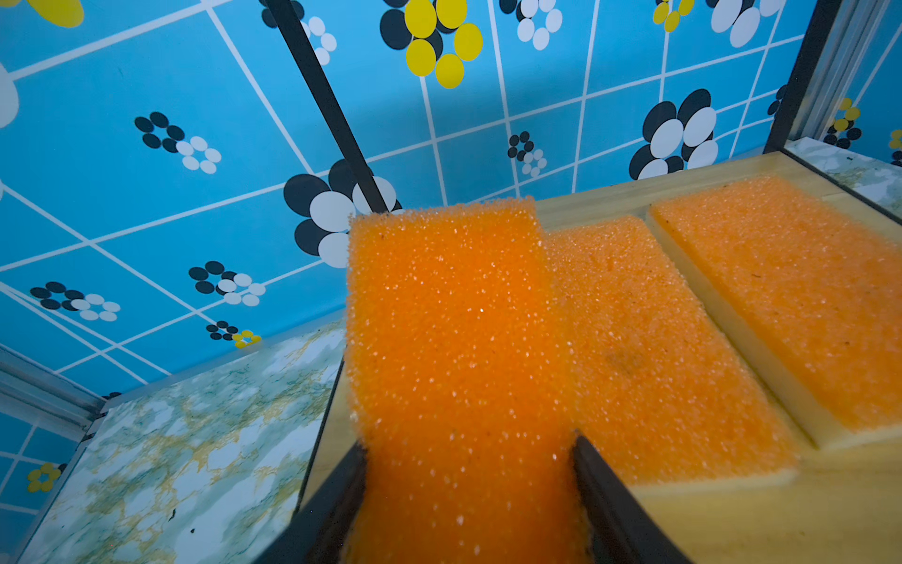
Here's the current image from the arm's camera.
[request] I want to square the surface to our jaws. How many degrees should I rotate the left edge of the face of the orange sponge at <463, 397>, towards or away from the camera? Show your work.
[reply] Normal (right, down, forward): x=-0.03, y=-0.45, z=-0.89
Line between the fingertips: x=1.00, y=0.00, z=-0.05
Result: turn it 1° away from the camera
